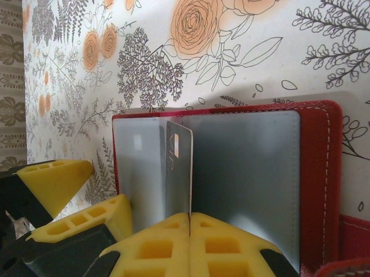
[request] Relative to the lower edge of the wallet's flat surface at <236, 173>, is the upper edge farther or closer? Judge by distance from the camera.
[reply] closer
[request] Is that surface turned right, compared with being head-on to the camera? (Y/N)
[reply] N
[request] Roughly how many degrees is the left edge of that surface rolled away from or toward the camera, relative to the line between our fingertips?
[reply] away from the camera by 46°
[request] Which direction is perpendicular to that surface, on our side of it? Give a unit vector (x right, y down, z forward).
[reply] [-0.73, 0.07, -0.68]
